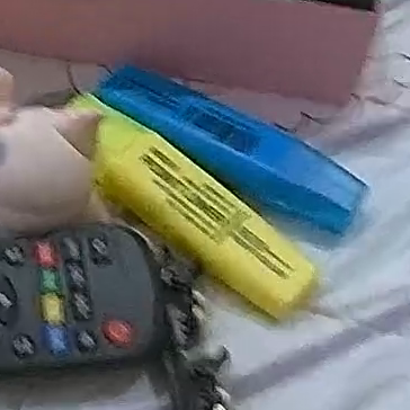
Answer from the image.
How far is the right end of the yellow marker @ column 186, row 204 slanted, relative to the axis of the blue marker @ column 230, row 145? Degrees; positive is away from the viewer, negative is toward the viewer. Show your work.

Ends: right column 302, row 302; left column 70, row 104
Axis, left to right (right, down, forward): [0.73, 0.62, -0.28]
Other ends: right column 355, row 215; left column 105, row 74
Other axis, left to right: [0.83, 0.50, -0.26]
Result: -2

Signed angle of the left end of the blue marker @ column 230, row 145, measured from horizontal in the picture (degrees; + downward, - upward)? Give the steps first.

Ends: left column 105, row 74; right column 355, row 215
Result: -29

